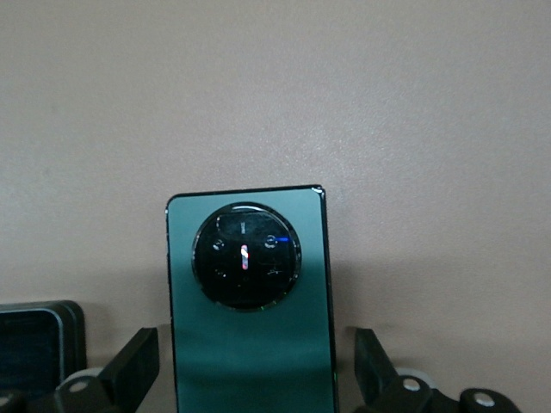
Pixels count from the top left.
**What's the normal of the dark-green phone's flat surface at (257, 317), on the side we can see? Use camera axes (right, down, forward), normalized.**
x=-0.03, y=-0.01, z=-1.00

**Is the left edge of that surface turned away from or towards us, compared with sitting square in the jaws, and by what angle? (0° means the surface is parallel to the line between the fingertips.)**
Away from us by 1°

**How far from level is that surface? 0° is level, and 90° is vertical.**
3°

